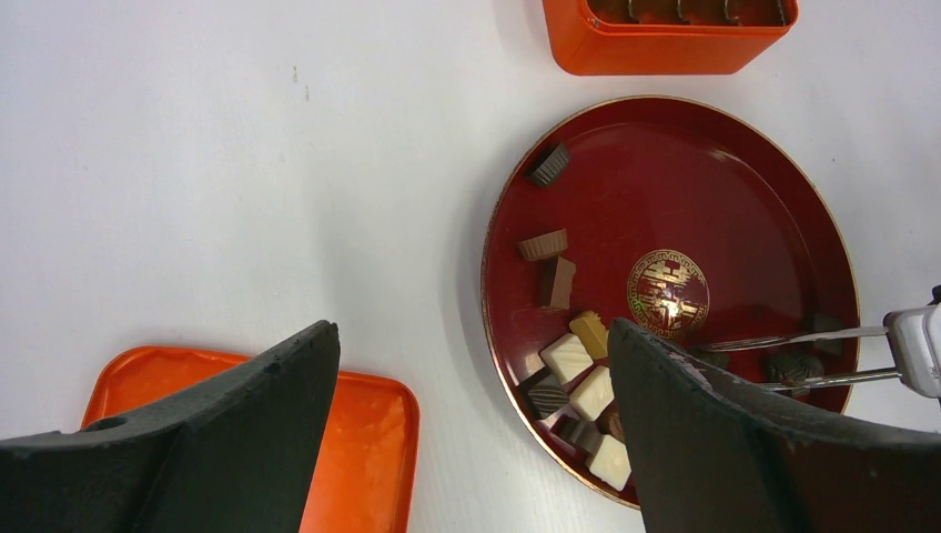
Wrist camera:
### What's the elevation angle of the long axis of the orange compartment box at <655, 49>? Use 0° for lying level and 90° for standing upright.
2 deg

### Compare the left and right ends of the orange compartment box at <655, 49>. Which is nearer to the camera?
Left

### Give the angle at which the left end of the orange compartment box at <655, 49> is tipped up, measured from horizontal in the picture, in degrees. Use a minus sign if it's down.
0

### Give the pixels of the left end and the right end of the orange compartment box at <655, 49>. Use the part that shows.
<540, 49> and <788, 51>

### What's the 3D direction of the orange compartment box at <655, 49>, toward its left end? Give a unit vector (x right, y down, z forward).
(-0.98, 0.08, -0.17)

